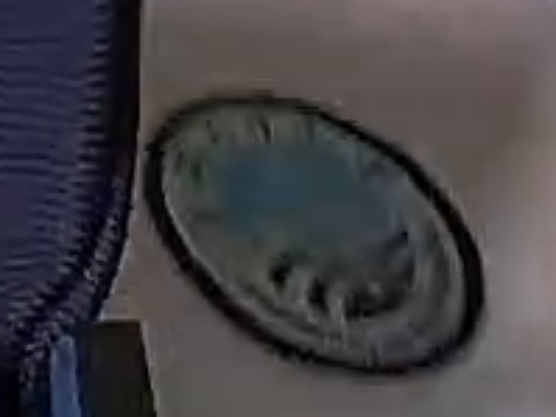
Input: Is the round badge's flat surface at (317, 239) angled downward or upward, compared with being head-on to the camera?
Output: Up
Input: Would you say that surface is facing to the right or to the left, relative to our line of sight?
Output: Right
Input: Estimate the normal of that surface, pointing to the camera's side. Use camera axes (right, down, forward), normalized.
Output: [0.40, -0.67, -0.63]
